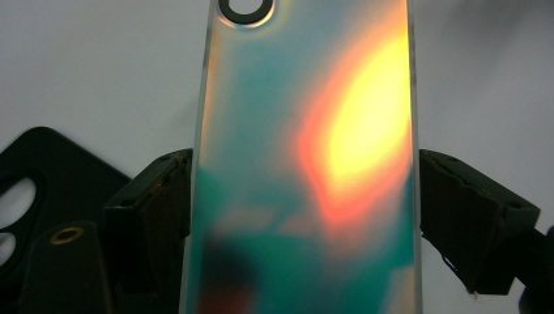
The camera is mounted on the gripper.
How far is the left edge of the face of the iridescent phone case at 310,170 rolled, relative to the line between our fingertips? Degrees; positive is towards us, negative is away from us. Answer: -2
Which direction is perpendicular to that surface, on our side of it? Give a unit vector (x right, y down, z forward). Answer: x=-0.04, y=-0.14, z=-0.99
